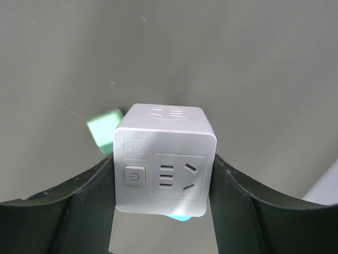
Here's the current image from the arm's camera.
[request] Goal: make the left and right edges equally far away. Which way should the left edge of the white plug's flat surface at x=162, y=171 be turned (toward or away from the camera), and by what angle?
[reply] turn it 3 degrees toward the camera
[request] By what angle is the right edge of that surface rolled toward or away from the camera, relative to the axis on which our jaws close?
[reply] 2 degrees toward
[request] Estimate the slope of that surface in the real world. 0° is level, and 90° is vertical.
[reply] 5 degrees
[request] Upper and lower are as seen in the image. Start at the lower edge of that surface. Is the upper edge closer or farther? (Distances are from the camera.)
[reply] closer
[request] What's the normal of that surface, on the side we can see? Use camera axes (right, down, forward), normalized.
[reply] x=-0.02, y=0.29, z=-0.96
